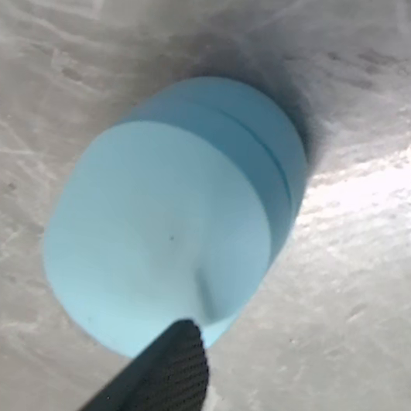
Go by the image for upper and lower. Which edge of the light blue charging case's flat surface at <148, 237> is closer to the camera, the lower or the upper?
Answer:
the upper edge
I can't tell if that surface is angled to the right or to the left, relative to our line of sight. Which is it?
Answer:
to the left
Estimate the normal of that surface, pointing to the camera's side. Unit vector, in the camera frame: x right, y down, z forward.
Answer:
x=-0.46, y=0.57, z=-0.68
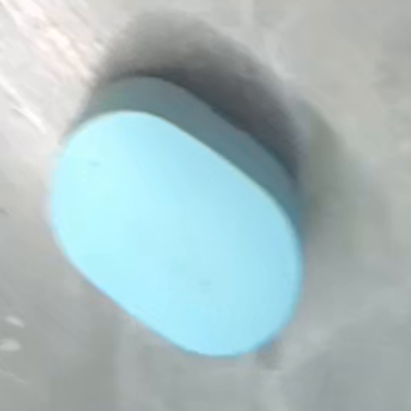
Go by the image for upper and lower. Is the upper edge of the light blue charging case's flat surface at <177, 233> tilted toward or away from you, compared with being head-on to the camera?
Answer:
toward me
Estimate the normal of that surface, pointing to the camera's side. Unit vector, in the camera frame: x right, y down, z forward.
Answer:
x=-0.12, y=0.46, z=-0.88
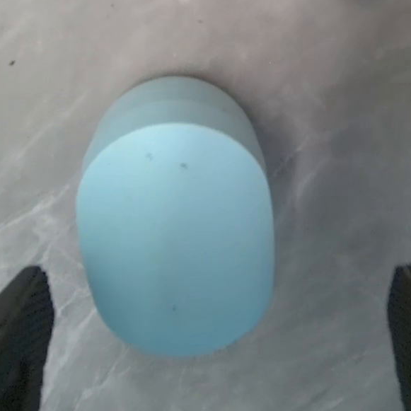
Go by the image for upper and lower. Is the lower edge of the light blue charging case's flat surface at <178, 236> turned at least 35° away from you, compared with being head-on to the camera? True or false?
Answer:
true
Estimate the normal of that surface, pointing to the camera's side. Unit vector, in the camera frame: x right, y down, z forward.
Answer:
x=0.06, y=0.64, z=-0.76
